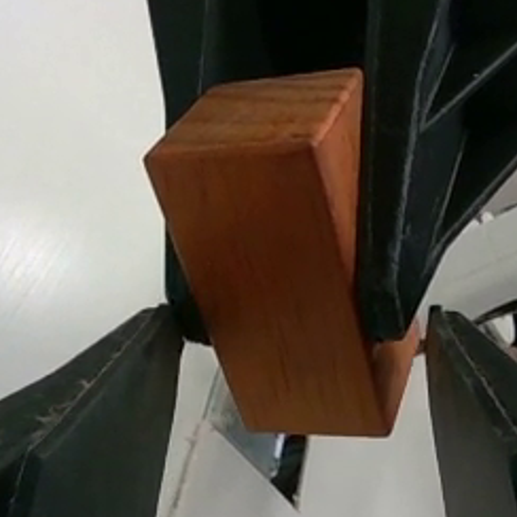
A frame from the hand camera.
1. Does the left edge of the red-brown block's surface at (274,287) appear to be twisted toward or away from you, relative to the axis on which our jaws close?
Away from me.
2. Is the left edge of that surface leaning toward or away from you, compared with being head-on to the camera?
Away from me.
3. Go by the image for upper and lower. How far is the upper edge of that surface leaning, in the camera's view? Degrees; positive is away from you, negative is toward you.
-39
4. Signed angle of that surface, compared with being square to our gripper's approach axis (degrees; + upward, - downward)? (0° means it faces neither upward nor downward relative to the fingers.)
16
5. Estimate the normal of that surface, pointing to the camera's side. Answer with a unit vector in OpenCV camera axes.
[-0.31, 0.57, -0.76]
